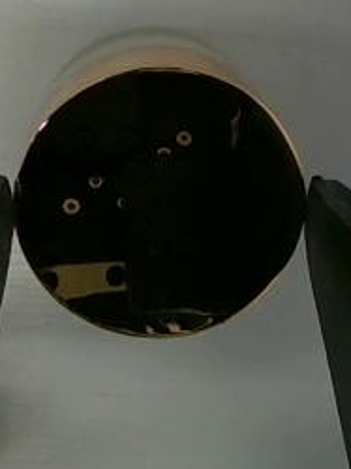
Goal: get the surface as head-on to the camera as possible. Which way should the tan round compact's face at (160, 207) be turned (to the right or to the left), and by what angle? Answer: Turn it left by 1°.
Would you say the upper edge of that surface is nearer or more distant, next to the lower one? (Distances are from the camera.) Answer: Nearer.
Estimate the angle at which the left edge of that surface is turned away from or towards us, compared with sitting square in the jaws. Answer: Towards by 1°.
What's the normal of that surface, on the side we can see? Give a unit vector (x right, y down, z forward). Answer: x=0.03, y=0.32, z=-0.95
